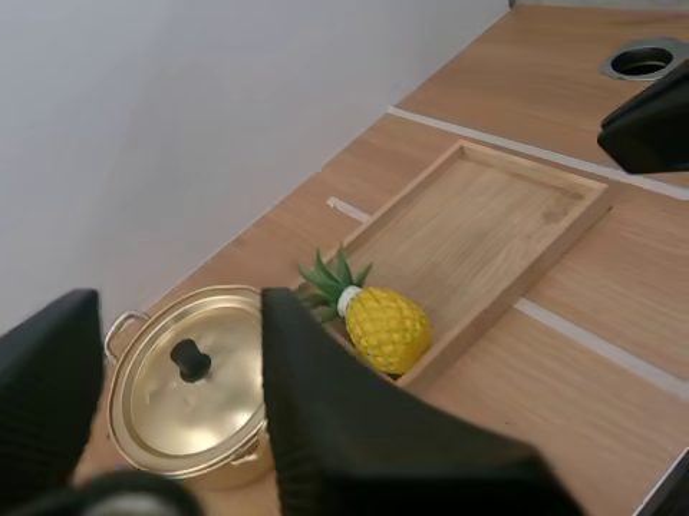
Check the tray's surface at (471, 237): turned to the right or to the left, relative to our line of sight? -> To the left
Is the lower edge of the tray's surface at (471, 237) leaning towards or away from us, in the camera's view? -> Towards us
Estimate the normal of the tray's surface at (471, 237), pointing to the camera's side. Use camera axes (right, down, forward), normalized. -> [-0.31, -0.64, -0.70]
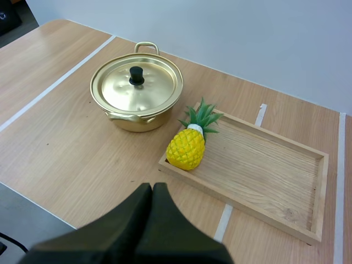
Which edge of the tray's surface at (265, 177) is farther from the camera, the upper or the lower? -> The upper edge
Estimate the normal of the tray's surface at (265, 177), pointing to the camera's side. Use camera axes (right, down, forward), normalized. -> [0.03, -0.58, -0.81]
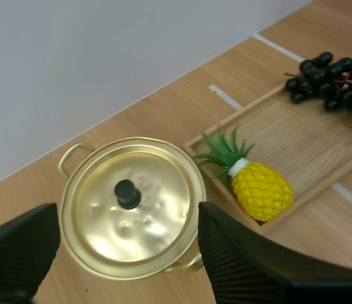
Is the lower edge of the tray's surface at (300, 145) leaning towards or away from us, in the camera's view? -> Towards us
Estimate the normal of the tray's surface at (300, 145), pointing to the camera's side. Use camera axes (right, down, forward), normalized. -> [-0.09, -0.52, -0.85]
